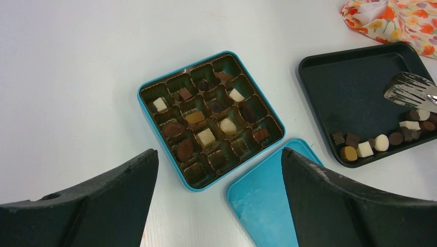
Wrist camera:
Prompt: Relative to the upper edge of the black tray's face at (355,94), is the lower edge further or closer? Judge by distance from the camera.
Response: Closer.

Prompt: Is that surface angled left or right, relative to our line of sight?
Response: Right.

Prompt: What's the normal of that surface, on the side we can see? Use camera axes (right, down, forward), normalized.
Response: (0.19, -0.31, -0.93)

